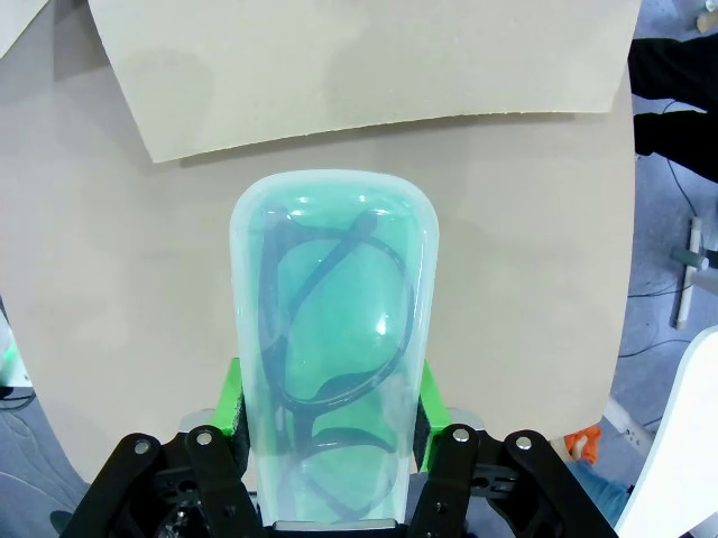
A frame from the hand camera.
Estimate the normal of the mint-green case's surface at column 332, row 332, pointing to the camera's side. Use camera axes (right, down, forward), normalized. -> x=0.06, y=0.14, z=-0.99
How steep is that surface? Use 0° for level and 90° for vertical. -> 9°
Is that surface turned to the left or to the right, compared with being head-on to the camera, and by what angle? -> 0°
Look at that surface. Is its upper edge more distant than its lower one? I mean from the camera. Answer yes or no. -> no
